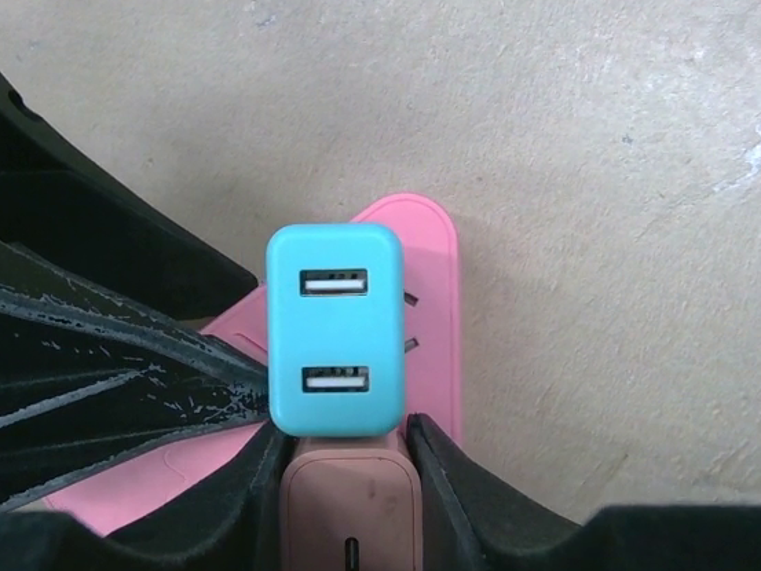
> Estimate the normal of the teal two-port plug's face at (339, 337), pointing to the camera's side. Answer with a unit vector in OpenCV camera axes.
[-0.01, -0.03, -1.00]
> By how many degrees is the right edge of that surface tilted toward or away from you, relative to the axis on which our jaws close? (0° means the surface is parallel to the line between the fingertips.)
Toward by 2 degrees.
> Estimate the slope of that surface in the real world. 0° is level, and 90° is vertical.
12 degrees.
